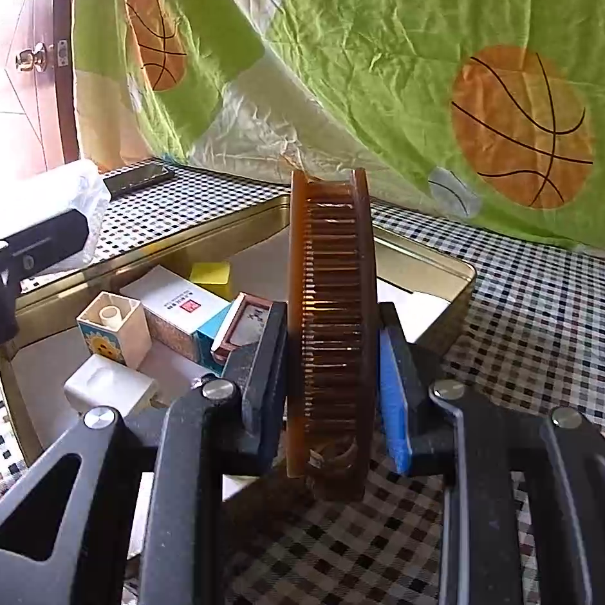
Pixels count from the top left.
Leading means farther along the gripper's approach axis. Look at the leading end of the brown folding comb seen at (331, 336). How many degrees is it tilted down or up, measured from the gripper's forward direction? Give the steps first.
Ends: upper (332, 169); lower (330, 500)
Axis, lower to upper (right, down, forward): x=0.02, y=-0.99, z=0.10
Fingers: x=0.06, y=-0.47, z=0.88
Result: up by 56°
